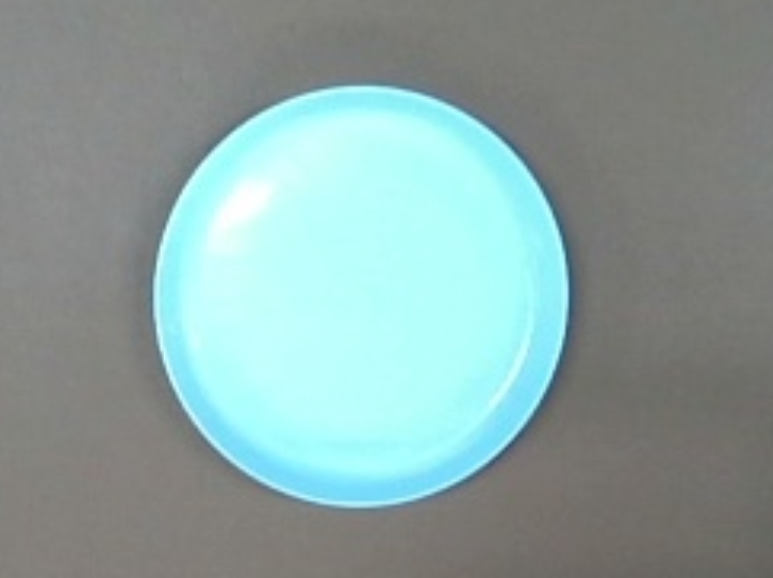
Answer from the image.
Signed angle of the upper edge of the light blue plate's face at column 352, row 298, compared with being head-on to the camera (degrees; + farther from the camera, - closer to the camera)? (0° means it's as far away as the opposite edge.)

-2

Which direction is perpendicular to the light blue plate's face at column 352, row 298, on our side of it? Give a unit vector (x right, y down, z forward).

x=0.02, y=0.02, z=-1.00

